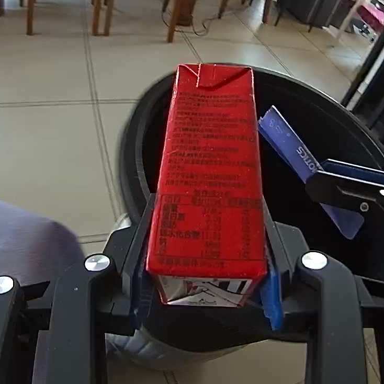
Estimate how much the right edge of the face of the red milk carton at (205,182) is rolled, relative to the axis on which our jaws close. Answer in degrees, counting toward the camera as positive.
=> -4
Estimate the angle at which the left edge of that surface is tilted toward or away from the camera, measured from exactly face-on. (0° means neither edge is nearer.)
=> 5 degrees toward
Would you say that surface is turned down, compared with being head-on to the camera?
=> No
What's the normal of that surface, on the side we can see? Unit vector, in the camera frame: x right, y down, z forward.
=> (0.04, -0.49, -0.87)
